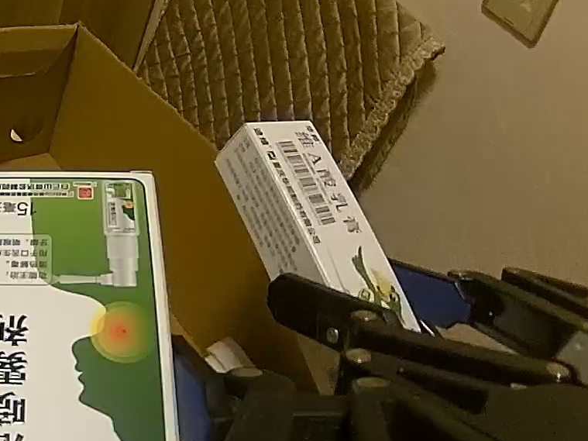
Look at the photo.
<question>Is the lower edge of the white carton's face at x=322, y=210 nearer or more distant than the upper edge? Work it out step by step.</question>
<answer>Normal (right, down, forward): (0.55, -0.50, -0.67)
Result: nearer</answer>
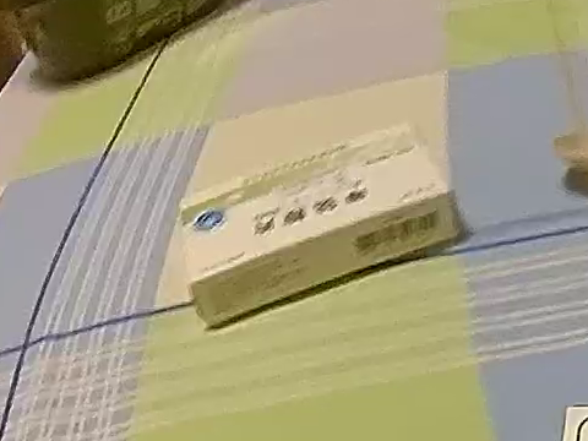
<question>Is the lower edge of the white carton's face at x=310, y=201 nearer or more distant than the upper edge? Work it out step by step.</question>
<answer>Normal (right, down, forward): (-0.26, -0.79, -0.55)
Result: nearer</answer>
